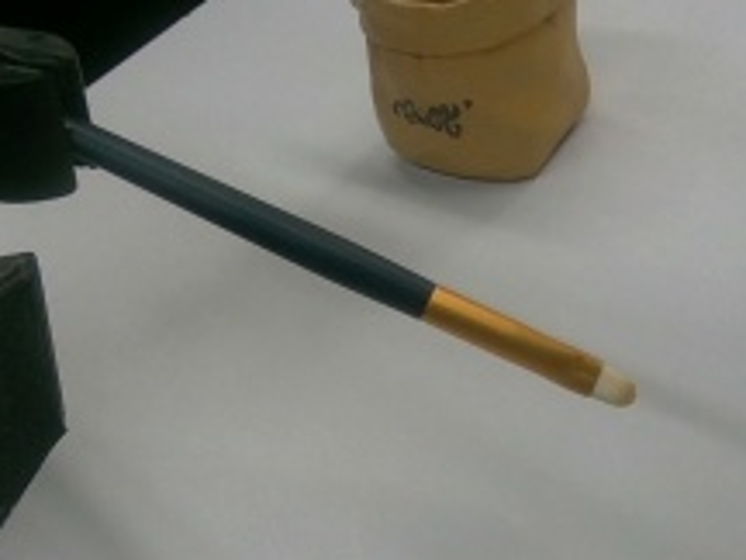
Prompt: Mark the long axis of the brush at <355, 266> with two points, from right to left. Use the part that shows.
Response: <634, 397> and <66, 132>

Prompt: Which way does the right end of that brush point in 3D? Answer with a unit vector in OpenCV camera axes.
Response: x=0.91, y=0.42, z=0.03

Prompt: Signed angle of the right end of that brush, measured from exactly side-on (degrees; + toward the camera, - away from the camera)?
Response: 0

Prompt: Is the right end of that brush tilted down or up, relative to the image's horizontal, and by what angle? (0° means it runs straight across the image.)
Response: 25° down.

